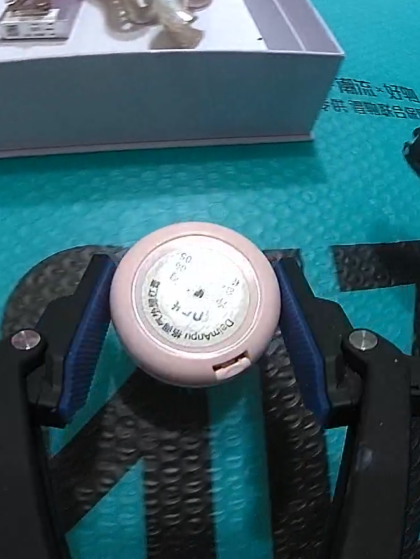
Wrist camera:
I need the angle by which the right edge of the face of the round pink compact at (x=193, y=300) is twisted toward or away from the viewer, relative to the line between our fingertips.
2° away

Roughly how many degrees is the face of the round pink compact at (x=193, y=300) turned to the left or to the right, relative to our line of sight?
3° right

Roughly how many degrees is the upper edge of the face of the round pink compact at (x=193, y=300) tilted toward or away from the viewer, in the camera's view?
17° away

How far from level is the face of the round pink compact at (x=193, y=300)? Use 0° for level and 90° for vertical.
3°

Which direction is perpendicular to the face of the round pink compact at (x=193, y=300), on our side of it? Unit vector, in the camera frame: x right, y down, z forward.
x=0.09, y=-0.35, z=-0.93

